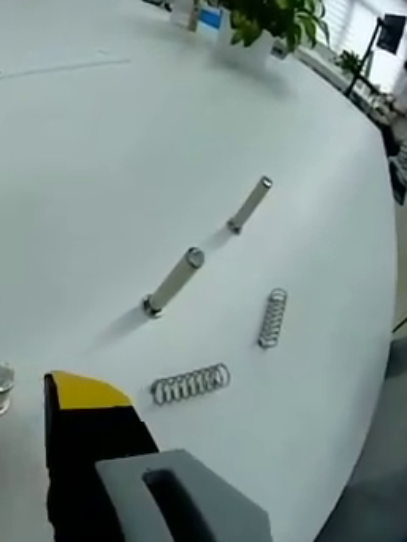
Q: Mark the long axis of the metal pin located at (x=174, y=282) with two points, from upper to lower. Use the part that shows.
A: (x=201, y=250) and (x=146, y=313)
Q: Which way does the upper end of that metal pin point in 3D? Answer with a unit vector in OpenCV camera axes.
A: [0.51, -0.54, -0.67]
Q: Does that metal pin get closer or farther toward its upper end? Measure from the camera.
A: Closer.
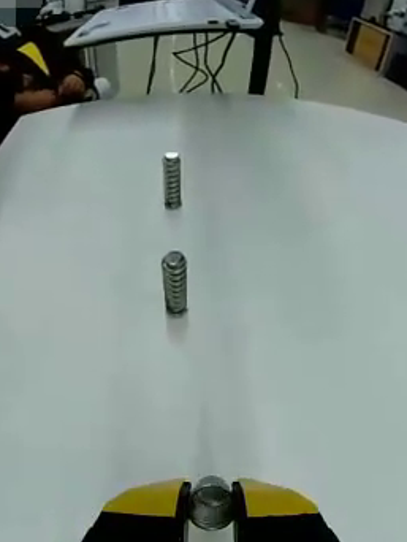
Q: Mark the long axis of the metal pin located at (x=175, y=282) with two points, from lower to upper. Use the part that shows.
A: (x=176, y=314) and (x=173, y=251)
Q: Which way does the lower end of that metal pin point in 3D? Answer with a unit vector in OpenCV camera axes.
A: [-0.04, 0.66, 0.75]
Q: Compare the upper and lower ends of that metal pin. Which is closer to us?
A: The upper end.
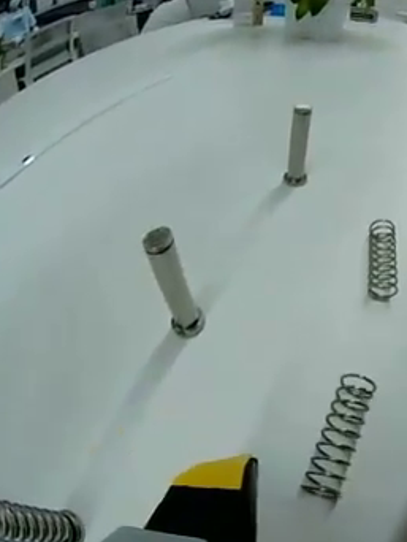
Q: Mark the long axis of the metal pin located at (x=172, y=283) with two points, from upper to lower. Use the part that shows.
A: (x=153, y=229) and (x=194, y=335)
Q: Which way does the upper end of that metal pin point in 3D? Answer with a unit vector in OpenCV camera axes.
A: [-0.18, -0.64, -0.75]
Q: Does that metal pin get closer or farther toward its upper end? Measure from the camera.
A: Closer.
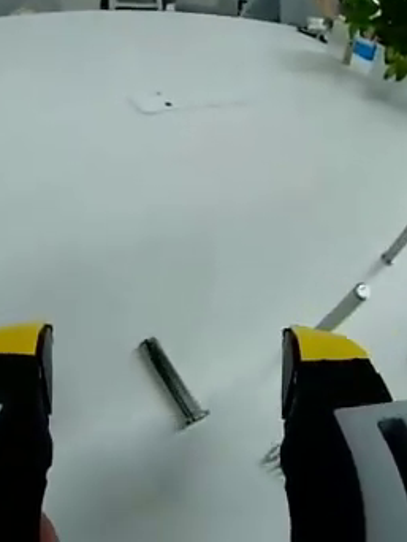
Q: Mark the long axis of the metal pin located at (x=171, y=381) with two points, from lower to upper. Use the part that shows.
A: (x=198, y=421) and (x=146, y=339)
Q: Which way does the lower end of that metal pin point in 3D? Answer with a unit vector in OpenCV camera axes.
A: [0.55, 0.76, -0.35]
